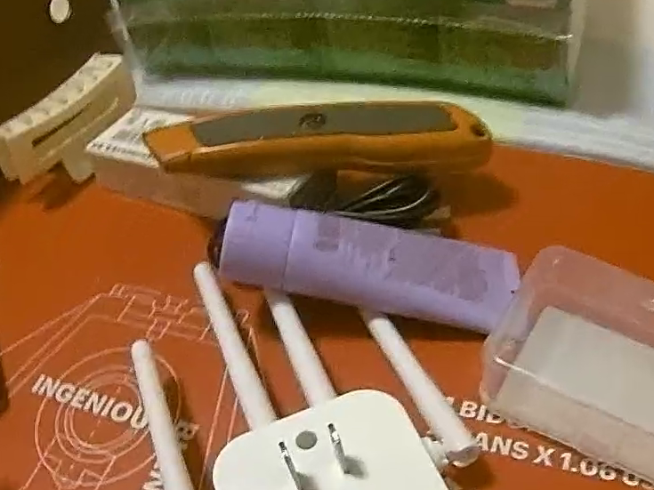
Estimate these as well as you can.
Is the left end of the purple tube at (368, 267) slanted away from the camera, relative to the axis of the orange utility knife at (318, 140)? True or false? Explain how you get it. Ends: left (218, 238); right (517, 299)
Axis, right to left (right, down, forward): (-0.97, -0.20, -0.15)
Other ends: left (143, 151); right (493, 140)
Other axis, right to left: (-1.00, 0.02, 0.08)
Result: false
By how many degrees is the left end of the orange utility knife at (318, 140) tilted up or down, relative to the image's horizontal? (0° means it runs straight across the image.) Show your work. Ends: left (143, 151); right (493, 140)
Result: down by 2 deg
